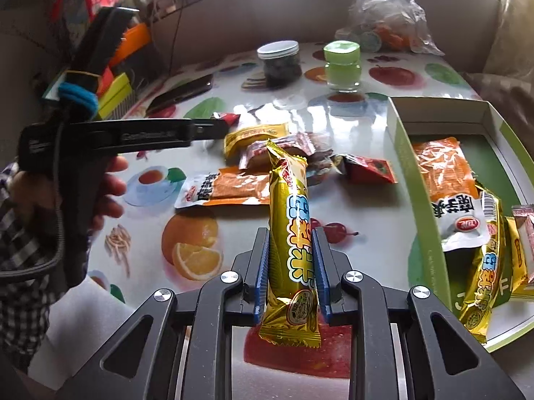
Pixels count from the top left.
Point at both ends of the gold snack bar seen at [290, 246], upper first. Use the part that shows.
[289, 141] and [291, 350]

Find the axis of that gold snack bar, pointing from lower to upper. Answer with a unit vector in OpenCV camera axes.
[0.05, -0.83, 0.56]

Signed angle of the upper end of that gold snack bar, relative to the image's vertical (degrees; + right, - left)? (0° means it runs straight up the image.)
-1

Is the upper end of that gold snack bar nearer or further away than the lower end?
further away

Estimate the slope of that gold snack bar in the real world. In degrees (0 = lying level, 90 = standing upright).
0°

